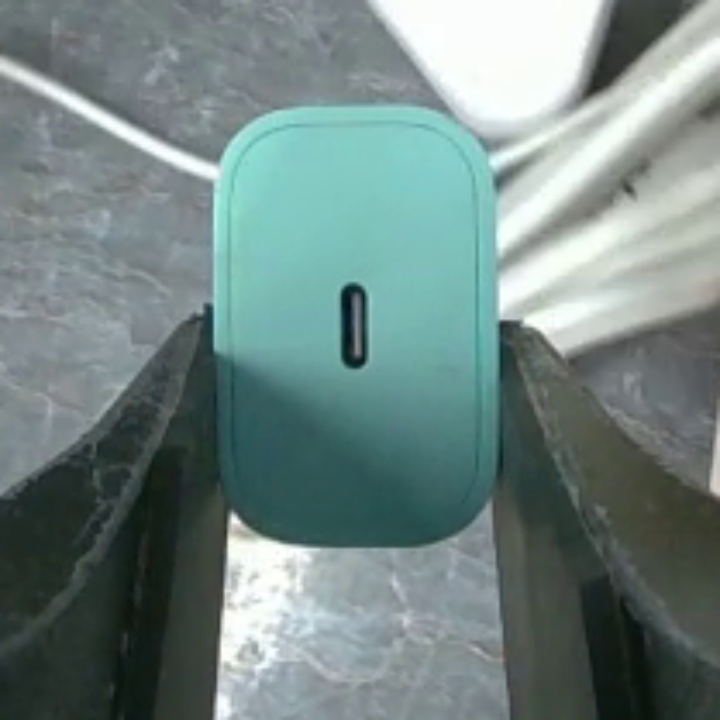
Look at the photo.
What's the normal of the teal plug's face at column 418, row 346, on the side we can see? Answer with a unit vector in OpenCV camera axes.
[-0.12, 0.22, -0.97]
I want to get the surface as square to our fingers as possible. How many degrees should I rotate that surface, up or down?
turn it 45° down
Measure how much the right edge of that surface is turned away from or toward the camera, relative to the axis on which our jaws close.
6° toward the camera
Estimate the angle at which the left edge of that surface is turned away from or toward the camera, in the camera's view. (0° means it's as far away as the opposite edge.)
4° away from the camera
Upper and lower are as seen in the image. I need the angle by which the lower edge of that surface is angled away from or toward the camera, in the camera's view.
12° away from the camera
